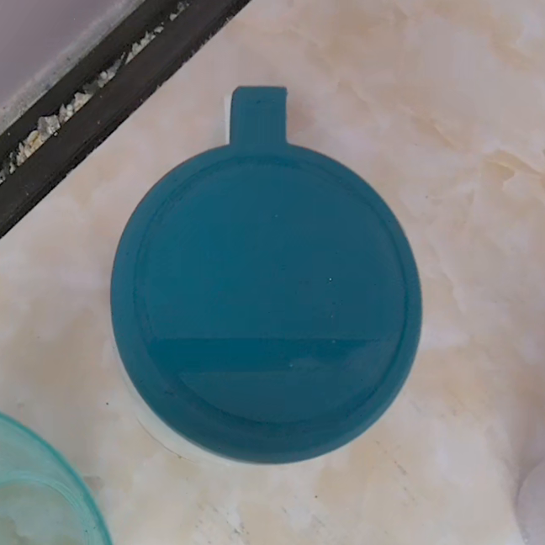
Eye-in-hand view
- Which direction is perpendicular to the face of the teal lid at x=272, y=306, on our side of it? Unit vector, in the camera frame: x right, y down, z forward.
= (0.25, -0.30, -0.92)
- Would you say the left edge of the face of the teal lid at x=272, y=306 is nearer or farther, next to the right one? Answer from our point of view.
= Nearer
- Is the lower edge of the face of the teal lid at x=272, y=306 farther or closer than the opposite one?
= Closer
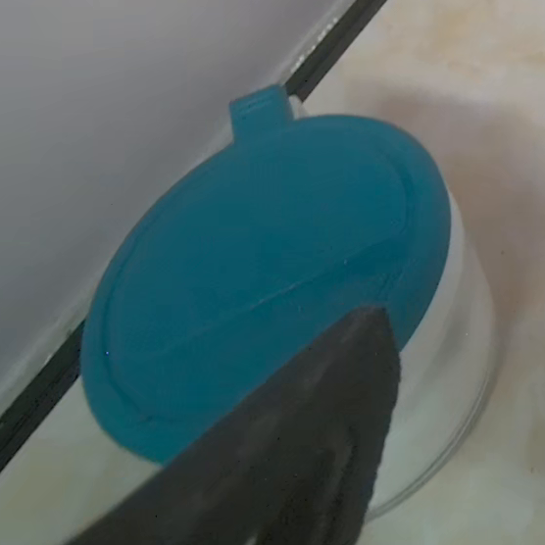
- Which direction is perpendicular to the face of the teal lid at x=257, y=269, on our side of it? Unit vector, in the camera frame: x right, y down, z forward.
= (-0.41, -0.44, -0.80)
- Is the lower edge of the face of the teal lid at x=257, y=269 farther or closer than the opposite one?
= Closer
